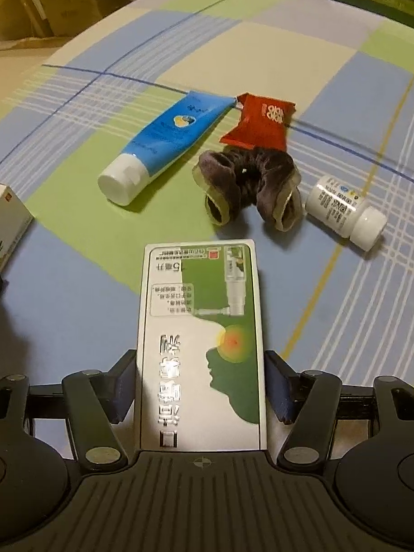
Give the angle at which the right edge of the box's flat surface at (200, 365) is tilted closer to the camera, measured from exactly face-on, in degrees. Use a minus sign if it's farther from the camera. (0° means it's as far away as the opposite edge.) 4
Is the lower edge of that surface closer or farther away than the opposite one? closer
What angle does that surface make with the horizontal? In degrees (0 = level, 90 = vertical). 3°
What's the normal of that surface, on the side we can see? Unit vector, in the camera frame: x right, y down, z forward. [-0.06, -0.45, -0.89]
